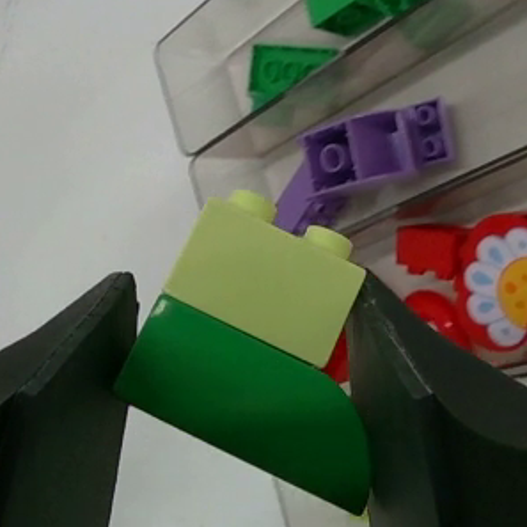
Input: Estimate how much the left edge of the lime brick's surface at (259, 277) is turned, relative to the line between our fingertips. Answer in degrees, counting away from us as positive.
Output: -5
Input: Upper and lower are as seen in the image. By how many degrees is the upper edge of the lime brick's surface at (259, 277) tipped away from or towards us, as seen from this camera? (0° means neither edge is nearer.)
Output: Away by 16 deg.
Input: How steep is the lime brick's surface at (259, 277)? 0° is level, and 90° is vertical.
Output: 53 deg.
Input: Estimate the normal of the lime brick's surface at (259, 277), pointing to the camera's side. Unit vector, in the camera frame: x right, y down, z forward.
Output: [0.08, -0.29, -0.95]
